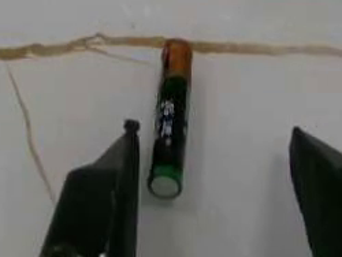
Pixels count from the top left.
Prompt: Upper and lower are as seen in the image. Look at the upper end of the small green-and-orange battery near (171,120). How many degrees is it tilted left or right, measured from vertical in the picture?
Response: right by 6 degrees

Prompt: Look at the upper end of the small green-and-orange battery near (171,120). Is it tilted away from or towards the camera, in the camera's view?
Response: away from the camera

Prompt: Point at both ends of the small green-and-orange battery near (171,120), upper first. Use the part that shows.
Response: (179,39) and (163,199)

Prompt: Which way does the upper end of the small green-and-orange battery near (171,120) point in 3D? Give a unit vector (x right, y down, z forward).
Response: x=0.10, y=-0.75, z=0.65

